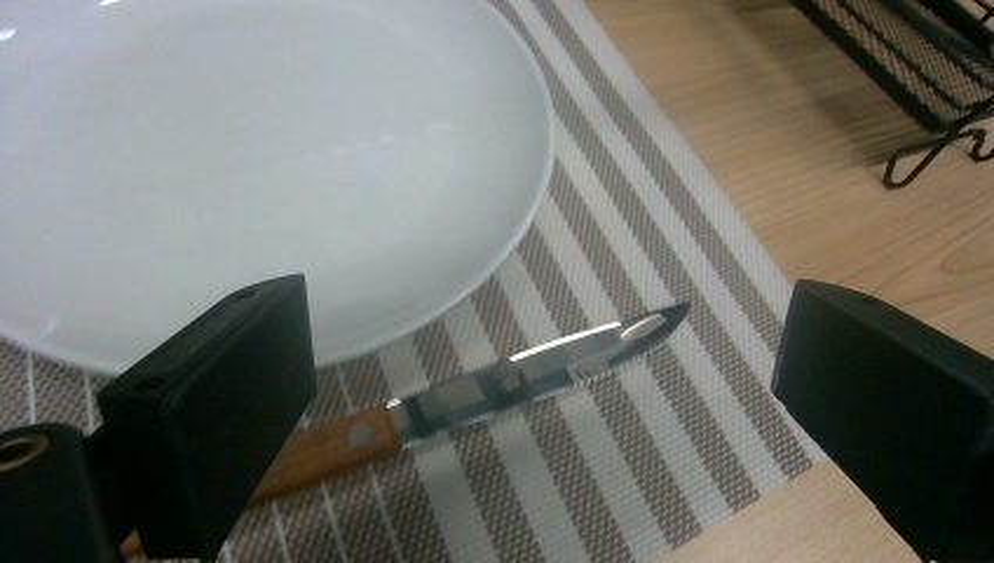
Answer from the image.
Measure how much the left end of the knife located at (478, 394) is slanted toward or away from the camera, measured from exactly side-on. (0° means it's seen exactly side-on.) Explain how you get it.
Ends: left (244, 483); right (690, 312)
Axis, right to left (right, down, forward): x=-0.88, y=0.25, z=-0.40
Result: 22 degrees toward the camera.

